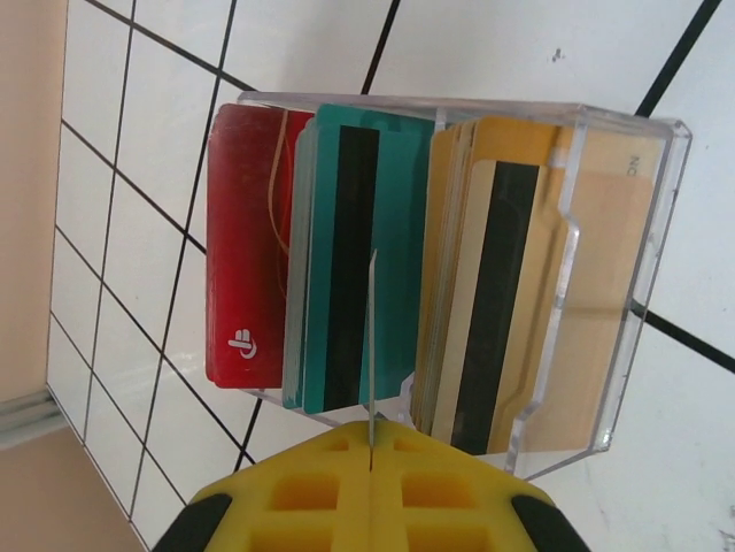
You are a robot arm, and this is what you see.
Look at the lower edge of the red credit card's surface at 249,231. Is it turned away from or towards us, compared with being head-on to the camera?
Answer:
Away
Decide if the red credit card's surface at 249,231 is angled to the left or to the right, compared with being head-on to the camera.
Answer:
Left
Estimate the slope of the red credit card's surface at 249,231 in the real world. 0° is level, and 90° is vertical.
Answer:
33°
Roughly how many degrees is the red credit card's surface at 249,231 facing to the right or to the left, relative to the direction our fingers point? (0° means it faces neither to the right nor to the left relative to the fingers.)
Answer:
5° left
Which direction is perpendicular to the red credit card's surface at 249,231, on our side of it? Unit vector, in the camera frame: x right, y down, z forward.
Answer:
(-0.08, 0.24, -0.97)
